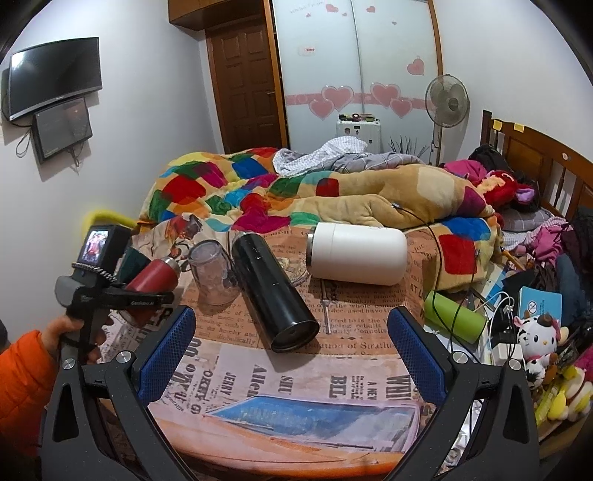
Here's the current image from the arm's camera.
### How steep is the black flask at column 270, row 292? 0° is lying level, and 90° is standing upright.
2°

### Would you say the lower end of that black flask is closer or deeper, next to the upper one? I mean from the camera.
Closer

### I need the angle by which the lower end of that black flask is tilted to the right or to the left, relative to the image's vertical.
26° right

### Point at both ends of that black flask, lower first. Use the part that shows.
column 299, row 348 and column 243, row 234

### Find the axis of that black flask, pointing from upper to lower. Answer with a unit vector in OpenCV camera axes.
x=0.42, y=0.55, z=-0.72

